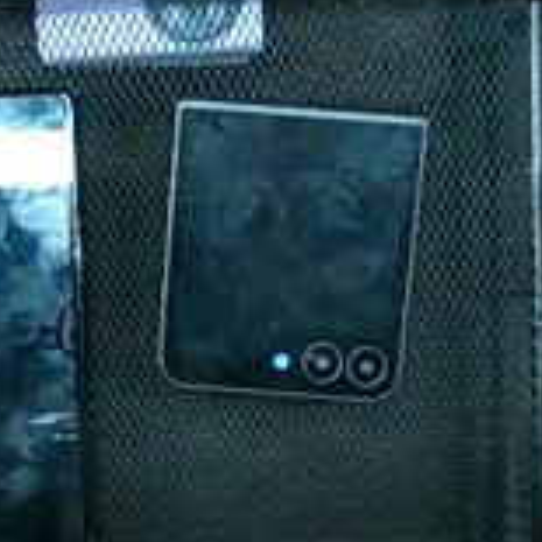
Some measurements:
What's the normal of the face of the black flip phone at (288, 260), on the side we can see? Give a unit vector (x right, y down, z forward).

[0.05, 0.02, -1.00]

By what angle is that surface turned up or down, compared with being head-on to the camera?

1° down

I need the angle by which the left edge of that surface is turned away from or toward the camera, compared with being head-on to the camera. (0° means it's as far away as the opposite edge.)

4° toward the camera

